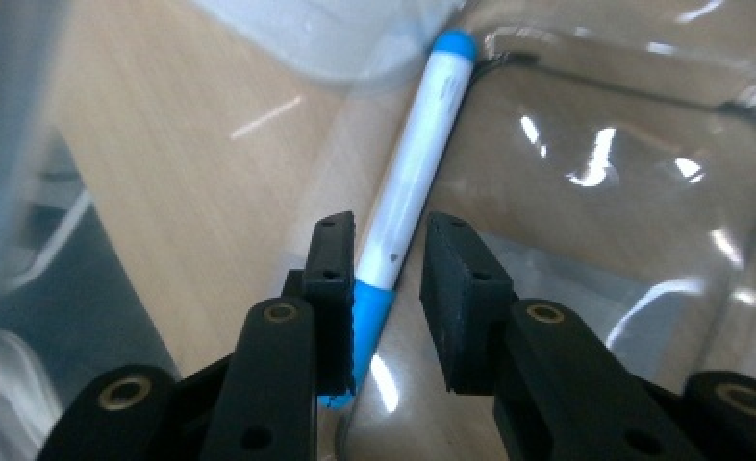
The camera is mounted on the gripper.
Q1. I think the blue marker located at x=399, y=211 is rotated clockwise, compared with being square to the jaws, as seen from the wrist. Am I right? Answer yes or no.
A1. Yes

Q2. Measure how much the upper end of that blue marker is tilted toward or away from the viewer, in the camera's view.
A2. Toward the viewer by 1 degree

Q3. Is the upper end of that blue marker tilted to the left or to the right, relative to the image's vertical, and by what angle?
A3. To the right by 18 degrees

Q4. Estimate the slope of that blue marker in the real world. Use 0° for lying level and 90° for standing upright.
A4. 0 degrees

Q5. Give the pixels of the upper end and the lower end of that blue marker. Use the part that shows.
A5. x=457, y=30 and x=344, y=381

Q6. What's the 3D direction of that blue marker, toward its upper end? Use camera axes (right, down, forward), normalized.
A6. (0.30, -0.95, -0.07)

